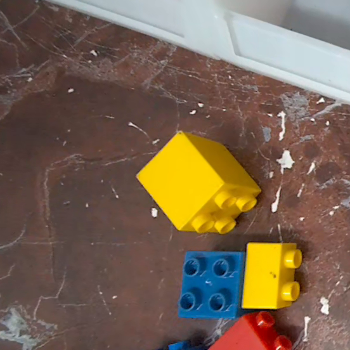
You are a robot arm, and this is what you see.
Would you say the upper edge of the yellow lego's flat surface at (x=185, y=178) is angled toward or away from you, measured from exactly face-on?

away from me

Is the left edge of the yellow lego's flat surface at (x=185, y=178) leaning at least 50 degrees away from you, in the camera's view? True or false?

false

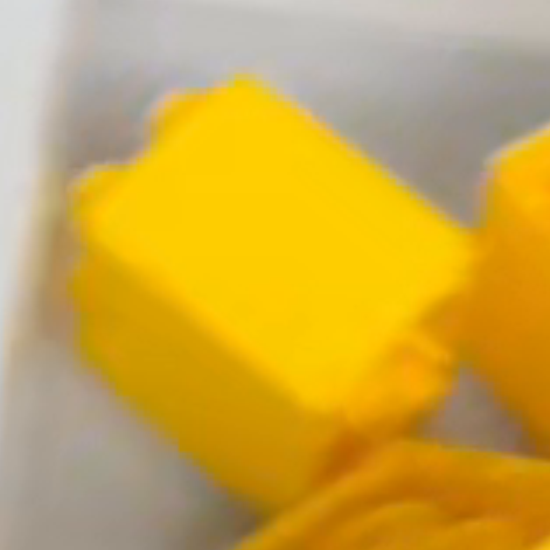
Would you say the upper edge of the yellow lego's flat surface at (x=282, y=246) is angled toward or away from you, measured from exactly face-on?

away from me

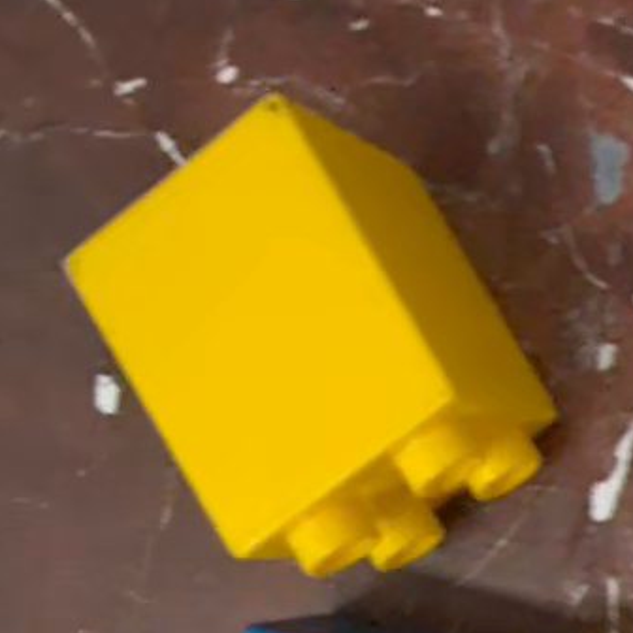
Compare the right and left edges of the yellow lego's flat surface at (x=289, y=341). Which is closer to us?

the right edge

